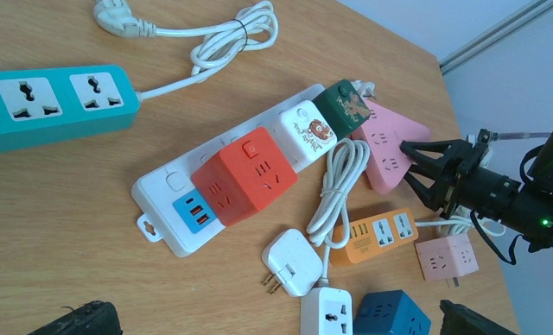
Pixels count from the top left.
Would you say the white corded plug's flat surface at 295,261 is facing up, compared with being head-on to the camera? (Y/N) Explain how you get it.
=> Normal (right, down, forward): x=0.54, y=-0.37, z=-0.76
Result: Y
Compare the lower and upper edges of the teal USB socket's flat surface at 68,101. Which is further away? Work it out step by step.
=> Normal (right, down, forward): x=0.57, y=-0.37, z=-0.74
Result: upper
